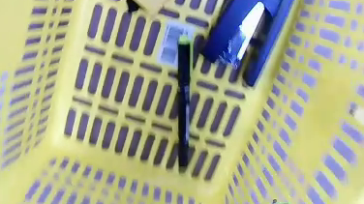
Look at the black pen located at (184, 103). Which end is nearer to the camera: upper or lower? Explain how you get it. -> Ends: lower (182, 169); upper (185, 36)
Axis, upper to lower (right, down, forward): [-0.01, 0.94, 0.34]
Result: Upper.
